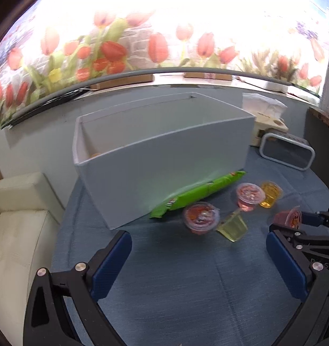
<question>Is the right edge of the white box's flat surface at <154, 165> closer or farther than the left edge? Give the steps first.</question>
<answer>Normal (right, down, forward): [0.46, 0.53, -0.71]
Result: farther</answer>
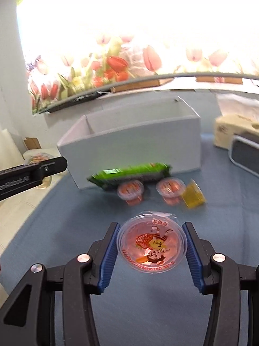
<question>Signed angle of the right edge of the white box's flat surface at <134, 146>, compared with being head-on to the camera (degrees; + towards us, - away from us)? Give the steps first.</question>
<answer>Normal (right, down, forward): [-0.04, 0.59, -0.81]
Result: 1</answer>
